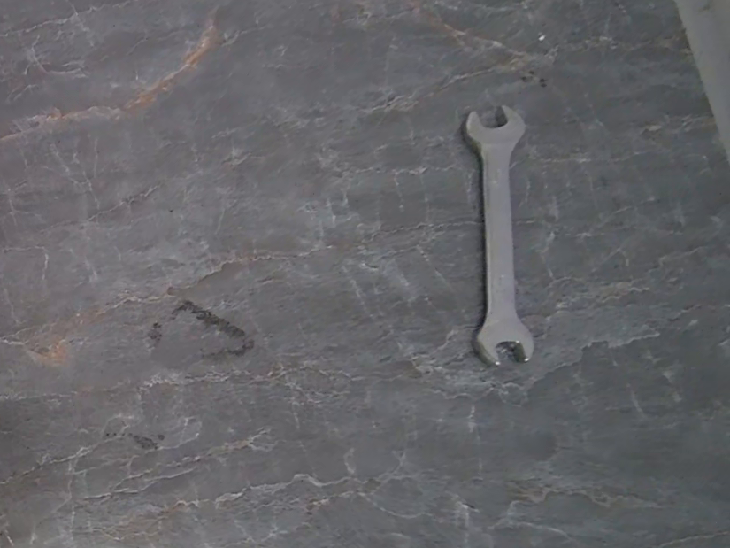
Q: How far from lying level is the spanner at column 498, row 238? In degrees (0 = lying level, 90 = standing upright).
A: 1 degree
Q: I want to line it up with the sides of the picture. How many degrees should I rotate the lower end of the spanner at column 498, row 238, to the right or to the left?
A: turn it 2 degrees to the left
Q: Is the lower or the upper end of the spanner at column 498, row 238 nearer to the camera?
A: the lower end
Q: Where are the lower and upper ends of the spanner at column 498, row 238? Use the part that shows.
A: column 502, row 364 and column 494, row 105
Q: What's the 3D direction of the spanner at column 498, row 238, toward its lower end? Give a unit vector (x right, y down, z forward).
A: x=0.04, y=0.84, z=-0.54
